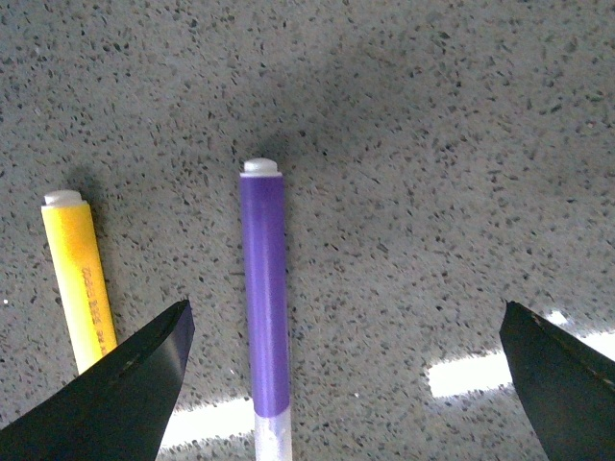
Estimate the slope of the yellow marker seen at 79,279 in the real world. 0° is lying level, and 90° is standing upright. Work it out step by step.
Ends: upper 59,190; lower 99,367
Axis, lower to upper (right, down, forward): [-0.11, -0.98, -0.16]
Up: [-0.08, 0.14, -0.99]
Result: 2 deg.

